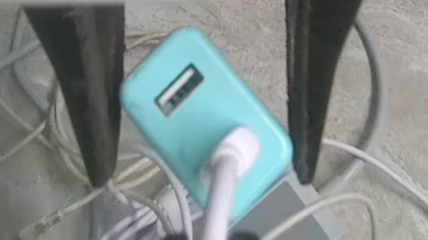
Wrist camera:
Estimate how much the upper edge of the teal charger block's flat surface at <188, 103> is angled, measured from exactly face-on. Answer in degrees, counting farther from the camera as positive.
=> 0
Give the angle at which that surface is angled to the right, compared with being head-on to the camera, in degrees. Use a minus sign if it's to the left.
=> -6
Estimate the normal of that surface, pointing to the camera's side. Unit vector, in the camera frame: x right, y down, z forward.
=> x=-0.06, y=0.02, z=-1.00
